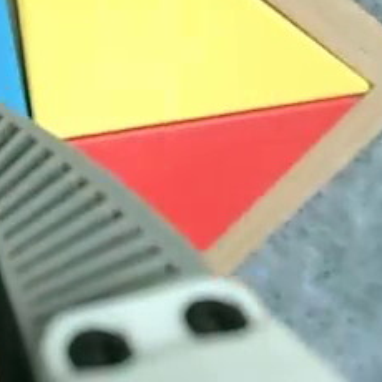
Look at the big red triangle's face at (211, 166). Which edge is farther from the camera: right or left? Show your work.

Normal (right, down, forward): (0.32, 0.59, -0.74)
Result: The right edge.

